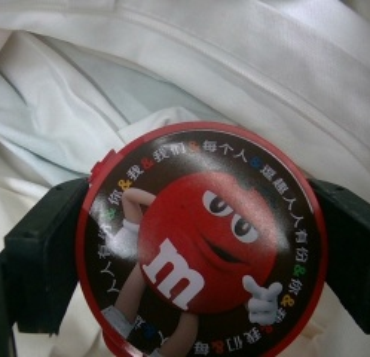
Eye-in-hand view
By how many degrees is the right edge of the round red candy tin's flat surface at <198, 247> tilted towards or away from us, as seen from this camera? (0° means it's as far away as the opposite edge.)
6° away.
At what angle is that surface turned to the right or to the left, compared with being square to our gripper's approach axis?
0°.
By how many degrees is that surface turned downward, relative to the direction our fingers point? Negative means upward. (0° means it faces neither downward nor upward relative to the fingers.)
-21
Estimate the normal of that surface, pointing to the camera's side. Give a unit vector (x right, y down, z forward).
x=0.07, y=-0.04, z=-1.00
